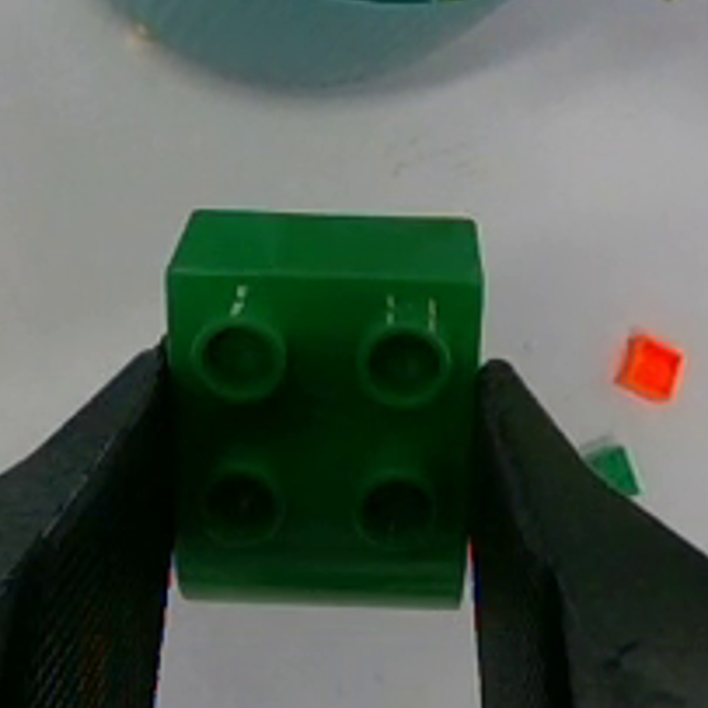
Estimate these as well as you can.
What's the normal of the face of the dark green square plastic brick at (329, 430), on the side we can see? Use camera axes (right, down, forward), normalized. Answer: [0.01, 0.35, -0.94]
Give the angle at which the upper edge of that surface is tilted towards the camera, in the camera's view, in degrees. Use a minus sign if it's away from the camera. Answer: 24
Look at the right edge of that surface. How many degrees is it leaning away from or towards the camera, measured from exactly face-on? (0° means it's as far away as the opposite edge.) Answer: 0°
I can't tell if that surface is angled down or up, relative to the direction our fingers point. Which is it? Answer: up
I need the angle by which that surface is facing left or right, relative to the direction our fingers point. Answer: right by 3°
